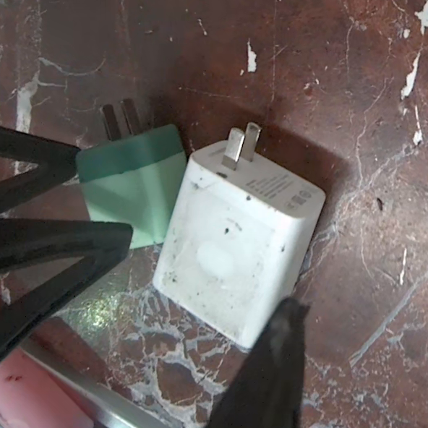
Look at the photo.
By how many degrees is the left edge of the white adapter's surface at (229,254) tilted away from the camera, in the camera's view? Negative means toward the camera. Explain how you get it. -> Normal (right, down, forward): (-0.56, 0.31, -0.77)
Result: 35
